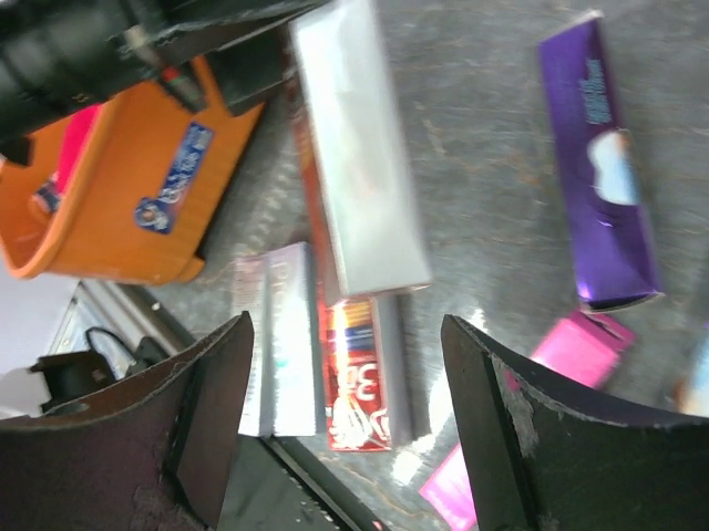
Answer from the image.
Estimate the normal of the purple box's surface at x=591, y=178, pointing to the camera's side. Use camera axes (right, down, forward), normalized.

x=-0.56, y=-0.17, z=-0.81

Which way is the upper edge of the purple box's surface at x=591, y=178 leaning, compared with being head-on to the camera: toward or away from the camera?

away

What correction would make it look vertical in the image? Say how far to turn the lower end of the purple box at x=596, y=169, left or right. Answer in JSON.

{"turn": "left", "degrees": 12}

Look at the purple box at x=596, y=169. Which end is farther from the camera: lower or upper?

upper

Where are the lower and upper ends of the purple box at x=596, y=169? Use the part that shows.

x=625, y=308 and x=565, y=23

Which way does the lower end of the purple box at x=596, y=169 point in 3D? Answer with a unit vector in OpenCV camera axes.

x=0.06, y=0.97, z=-0.24

